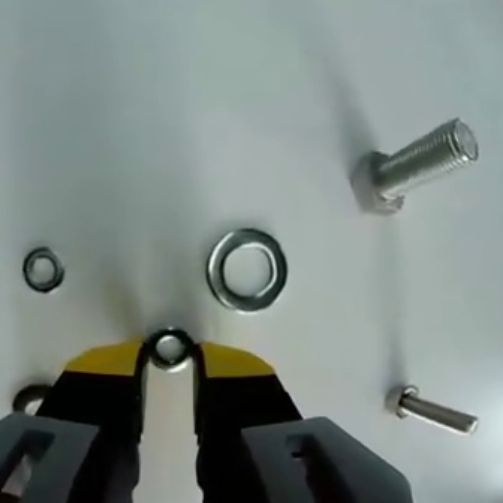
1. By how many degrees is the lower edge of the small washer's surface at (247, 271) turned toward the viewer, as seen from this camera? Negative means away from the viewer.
1
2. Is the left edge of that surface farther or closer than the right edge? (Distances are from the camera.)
closer
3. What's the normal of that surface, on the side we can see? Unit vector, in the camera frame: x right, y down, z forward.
[0.29, -0.08, -0.95]
